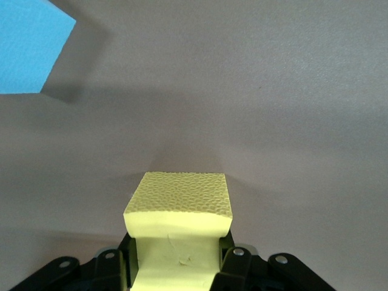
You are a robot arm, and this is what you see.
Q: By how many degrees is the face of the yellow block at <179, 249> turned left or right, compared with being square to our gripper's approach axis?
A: left by 2°
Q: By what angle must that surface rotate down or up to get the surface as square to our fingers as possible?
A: turn it up by 4°
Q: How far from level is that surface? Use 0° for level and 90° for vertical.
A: 4°
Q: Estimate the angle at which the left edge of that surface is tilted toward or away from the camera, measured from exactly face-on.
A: away from the camera by 6°
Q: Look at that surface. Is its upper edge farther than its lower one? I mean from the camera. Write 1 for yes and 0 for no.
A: 0
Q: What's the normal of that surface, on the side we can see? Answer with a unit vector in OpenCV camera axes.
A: [-0.03, 0.18, -0.98]
